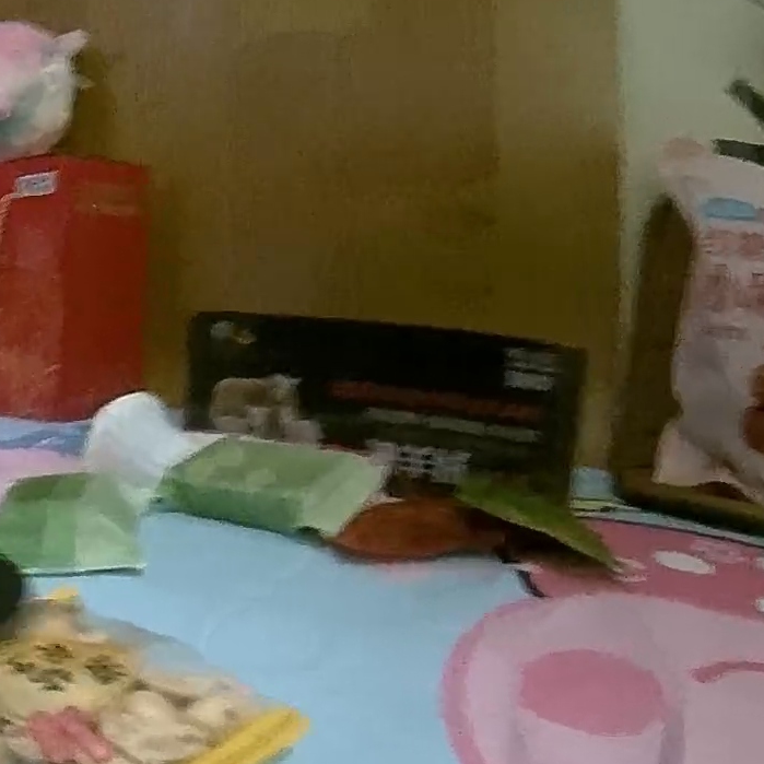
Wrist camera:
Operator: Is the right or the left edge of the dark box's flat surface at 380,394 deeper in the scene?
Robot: the left edge
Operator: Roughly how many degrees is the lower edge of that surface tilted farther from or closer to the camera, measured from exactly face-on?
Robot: 1° closer to the camera
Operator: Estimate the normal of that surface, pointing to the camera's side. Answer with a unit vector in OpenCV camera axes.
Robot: [-0.20, -0.03, -0.98]
